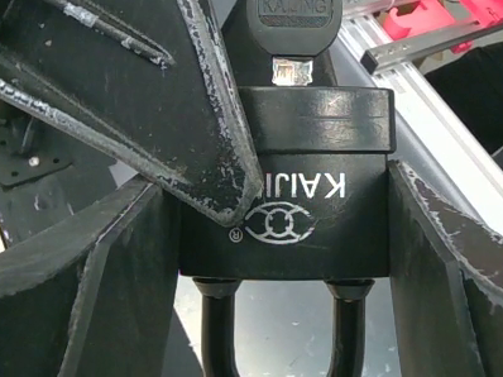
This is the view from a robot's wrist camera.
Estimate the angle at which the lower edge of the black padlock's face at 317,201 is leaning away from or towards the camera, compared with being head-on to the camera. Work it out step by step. Normal (right, down, forward): [-0.10, 0.10, -0.99]
Result: 7° away
